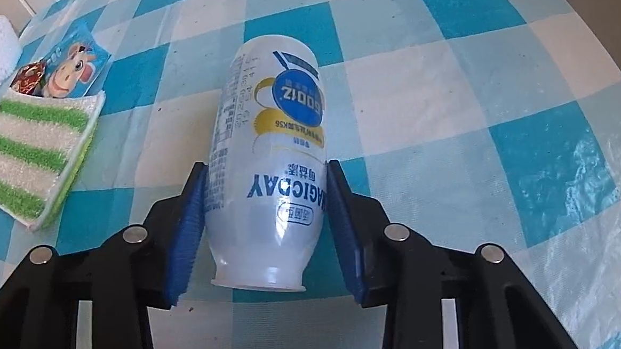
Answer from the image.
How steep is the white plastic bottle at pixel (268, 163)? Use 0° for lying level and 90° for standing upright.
7°
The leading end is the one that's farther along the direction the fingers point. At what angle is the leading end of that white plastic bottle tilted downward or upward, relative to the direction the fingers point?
44° up
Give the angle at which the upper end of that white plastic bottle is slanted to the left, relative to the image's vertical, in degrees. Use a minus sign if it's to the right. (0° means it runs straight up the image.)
-4
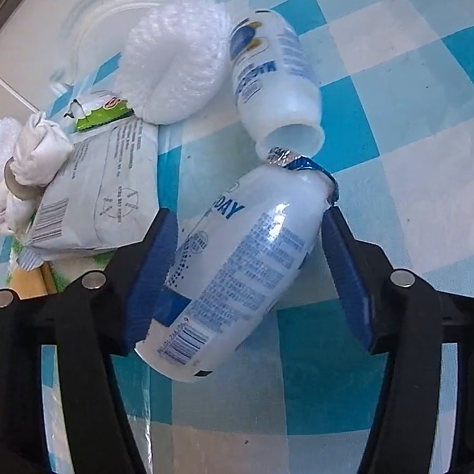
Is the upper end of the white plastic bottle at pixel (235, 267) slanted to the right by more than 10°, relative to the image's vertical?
yes
